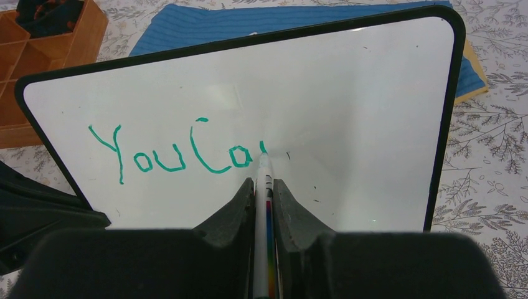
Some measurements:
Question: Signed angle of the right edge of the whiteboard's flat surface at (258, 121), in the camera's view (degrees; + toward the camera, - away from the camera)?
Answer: 6

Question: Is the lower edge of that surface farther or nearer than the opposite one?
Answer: farther

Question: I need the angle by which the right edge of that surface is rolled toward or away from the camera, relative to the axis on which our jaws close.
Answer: toward by 3 degrees

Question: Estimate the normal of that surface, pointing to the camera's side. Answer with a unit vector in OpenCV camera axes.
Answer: (-0.07, 0.48, -0.87)

